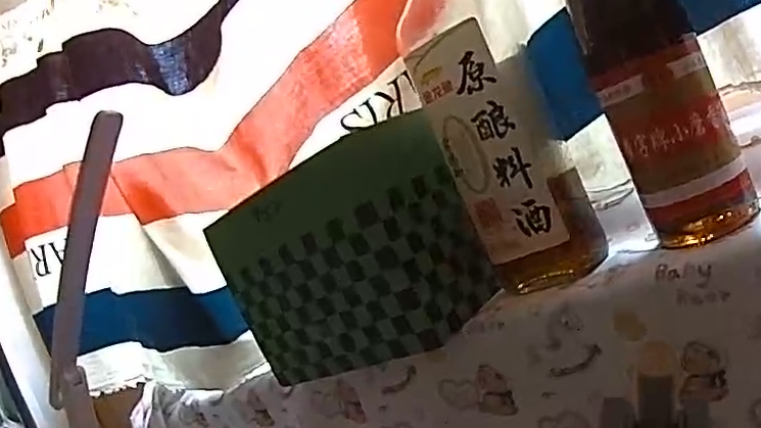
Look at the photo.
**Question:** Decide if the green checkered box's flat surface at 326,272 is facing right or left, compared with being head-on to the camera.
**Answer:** Left

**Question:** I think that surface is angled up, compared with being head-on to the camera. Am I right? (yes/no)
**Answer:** No

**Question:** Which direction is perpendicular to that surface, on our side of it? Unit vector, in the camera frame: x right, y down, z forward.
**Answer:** x=-0.58, y=0.33, z=-0.74

